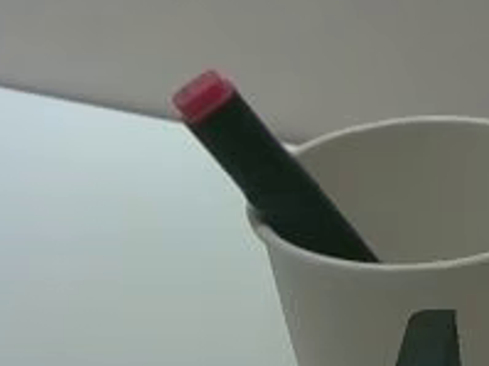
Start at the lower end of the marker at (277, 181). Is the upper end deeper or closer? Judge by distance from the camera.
closer
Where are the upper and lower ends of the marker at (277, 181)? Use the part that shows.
(190, 83) and (361, 275)
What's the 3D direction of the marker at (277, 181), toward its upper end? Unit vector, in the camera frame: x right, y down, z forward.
x=-0.61, y=-0.69, z=-0.39
